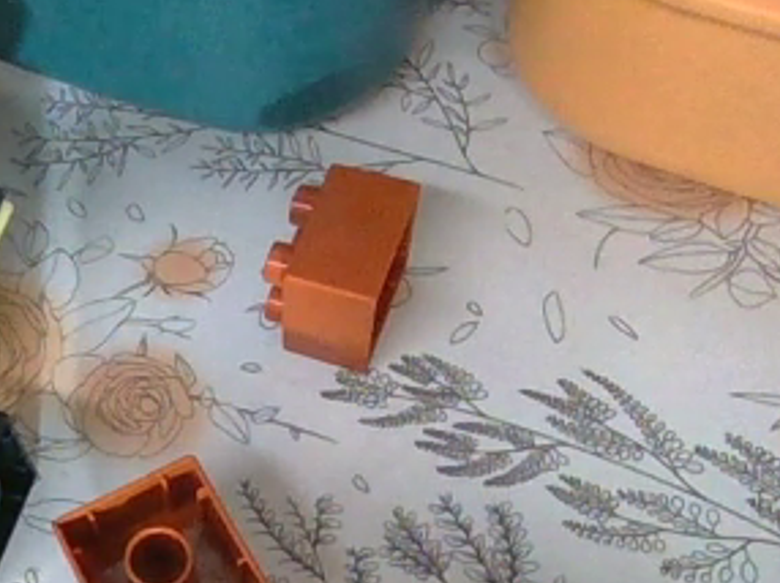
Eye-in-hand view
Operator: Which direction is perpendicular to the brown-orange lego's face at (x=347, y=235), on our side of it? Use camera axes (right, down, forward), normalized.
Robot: x=0.09, y=-0.52, z=-0.85
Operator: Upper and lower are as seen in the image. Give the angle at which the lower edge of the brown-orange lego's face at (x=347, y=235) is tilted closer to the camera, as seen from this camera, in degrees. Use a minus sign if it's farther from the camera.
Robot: 34
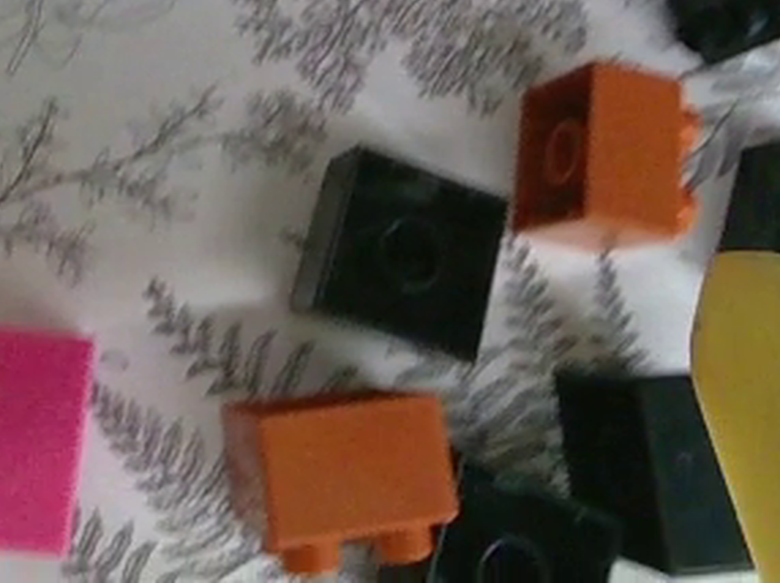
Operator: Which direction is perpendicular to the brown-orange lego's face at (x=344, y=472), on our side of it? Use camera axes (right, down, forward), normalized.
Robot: x=0.32, y=-0.07, z=-0.94
